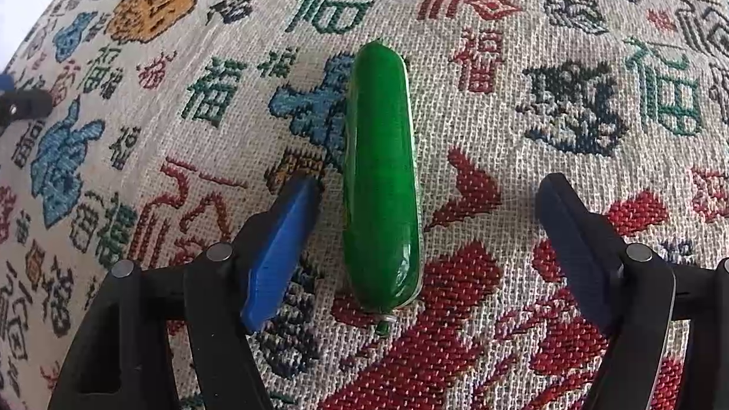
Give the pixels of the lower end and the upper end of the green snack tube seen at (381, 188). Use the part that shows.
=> (388, 334) and (379, 41)
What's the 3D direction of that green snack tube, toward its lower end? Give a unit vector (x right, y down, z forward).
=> [0.00, 0.95, -0.30]
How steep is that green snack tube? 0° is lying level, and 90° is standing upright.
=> 1°
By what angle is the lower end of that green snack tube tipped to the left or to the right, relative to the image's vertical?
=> 2° right
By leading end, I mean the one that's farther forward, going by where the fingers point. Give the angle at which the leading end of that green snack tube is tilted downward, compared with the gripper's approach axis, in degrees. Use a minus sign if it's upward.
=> -39
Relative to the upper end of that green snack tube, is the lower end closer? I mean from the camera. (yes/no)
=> Yes
